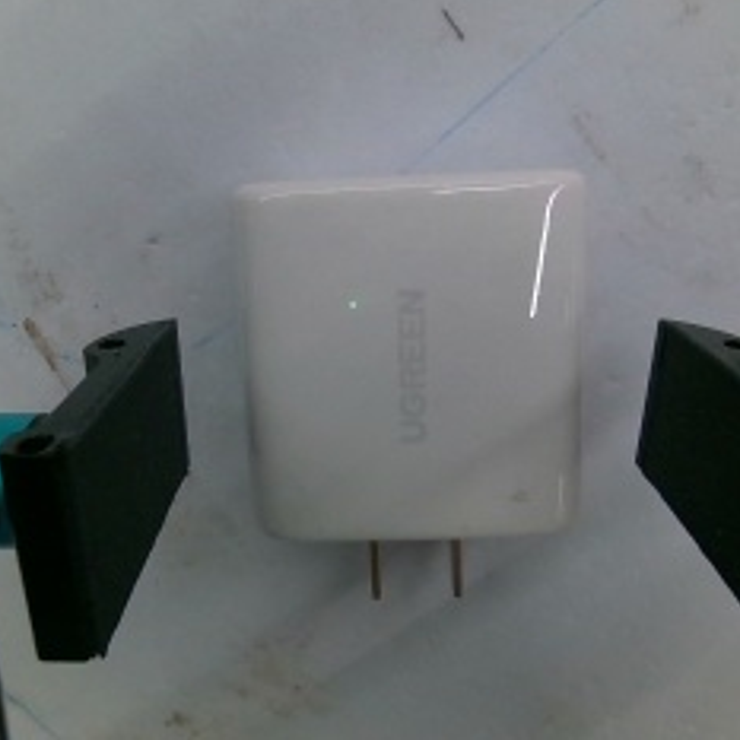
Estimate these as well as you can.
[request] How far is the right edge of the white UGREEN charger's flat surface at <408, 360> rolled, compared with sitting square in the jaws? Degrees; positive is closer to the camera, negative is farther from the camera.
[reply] 4
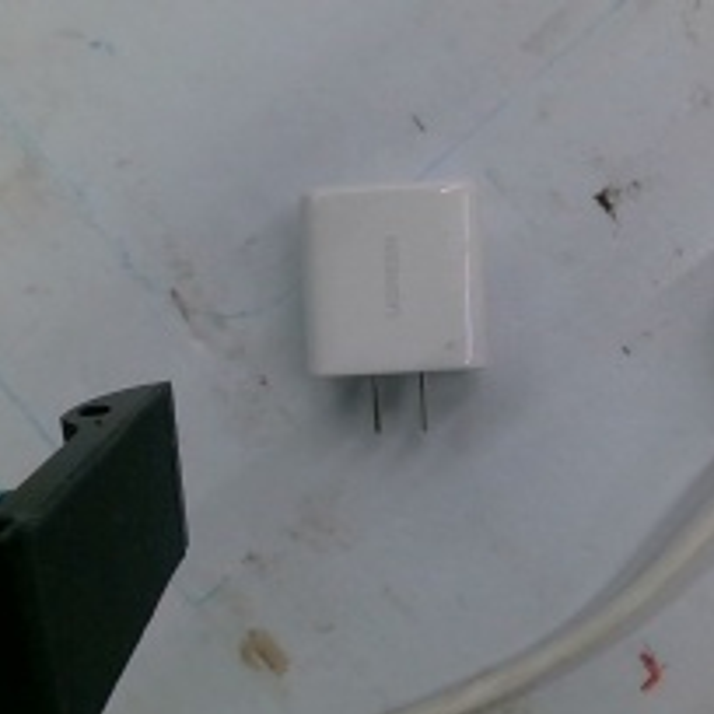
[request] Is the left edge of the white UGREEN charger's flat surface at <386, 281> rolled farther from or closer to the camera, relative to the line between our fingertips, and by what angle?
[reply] 3° farther
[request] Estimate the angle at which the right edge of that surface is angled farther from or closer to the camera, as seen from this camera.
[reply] 4° closer
